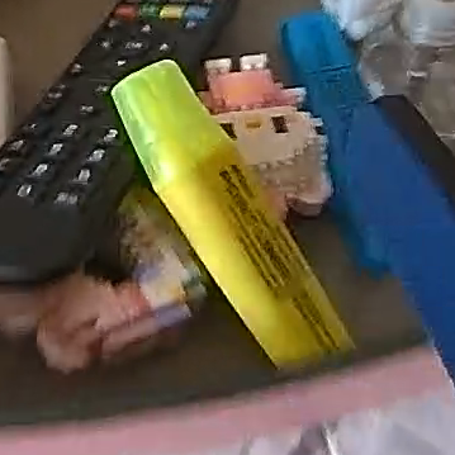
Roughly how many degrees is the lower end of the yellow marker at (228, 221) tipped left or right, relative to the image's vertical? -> right by 32 deg
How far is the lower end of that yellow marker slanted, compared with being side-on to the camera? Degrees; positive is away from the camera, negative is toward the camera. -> 4
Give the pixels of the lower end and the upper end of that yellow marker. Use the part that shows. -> (321, 367) and (135, 72)
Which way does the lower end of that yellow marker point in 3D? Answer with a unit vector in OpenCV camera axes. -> [0.53, 0.84, 0.08]
